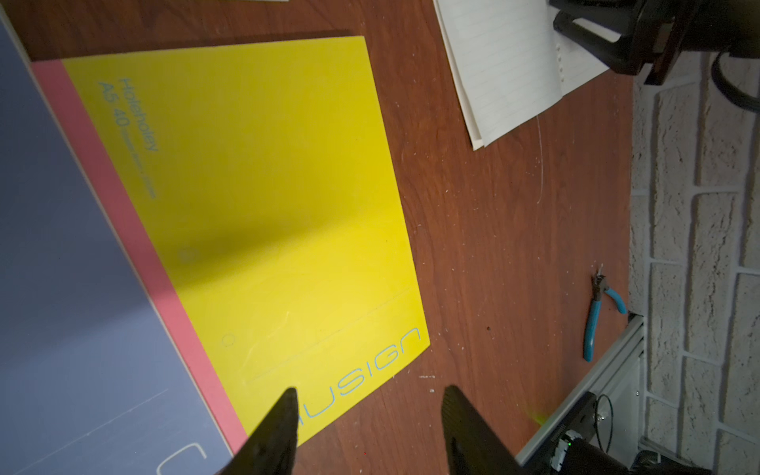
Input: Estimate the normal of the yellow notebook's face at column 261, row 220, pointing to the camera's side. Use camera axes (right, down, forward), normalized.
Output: (0.51, 0.11, -0.85)
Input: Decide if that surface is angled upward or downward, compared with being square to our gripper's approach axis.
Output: up
